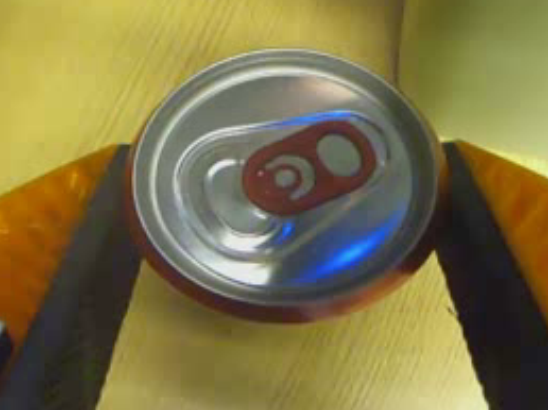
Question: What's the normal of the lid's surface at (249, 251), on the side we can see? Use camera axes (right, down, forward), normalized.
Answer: (-0.02, -0.10, -0.99)

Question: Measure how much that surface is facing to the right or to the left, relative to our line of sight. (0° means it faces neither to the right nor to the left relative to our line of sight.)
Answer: 3° left.

